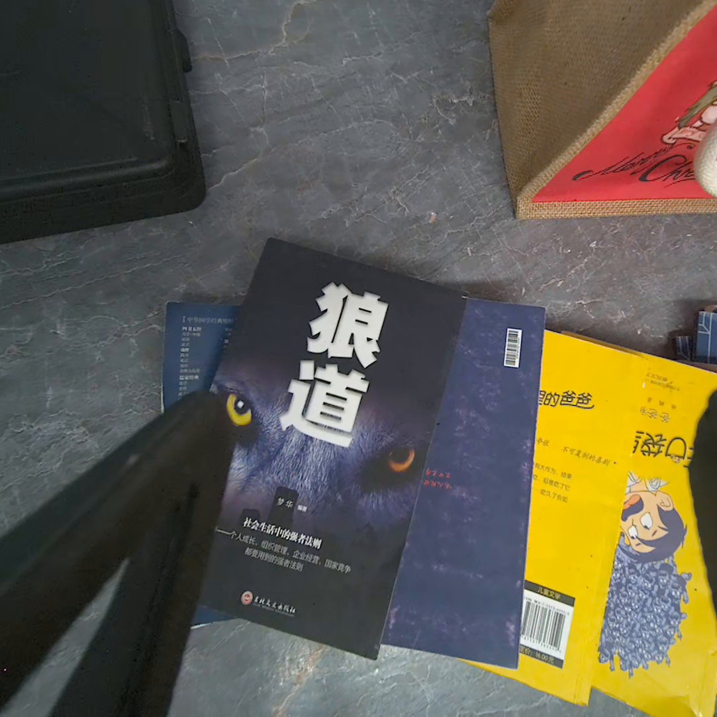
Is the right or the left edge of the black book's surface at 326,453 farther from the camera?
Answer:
Left.
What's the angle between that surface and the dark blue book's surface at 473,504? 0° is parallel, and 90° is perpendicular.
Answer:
1°.
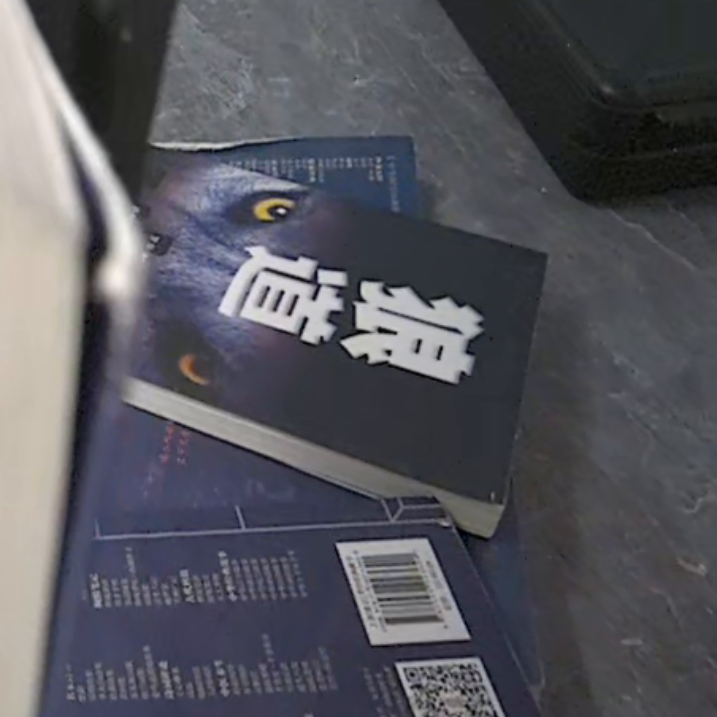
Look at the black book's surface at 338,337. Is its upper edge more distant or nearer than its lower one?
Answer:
More distant.
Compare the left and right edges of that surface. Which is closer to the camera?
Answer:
Left.
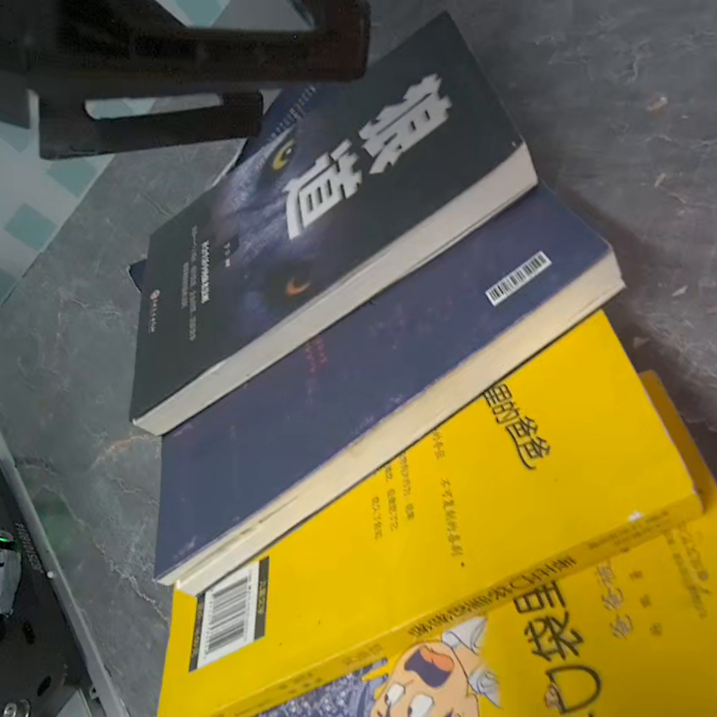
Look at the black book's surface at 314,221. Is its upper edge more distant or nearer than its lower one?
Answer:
More distant.
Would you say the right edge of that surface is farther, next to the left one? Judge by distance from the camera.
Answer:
No.
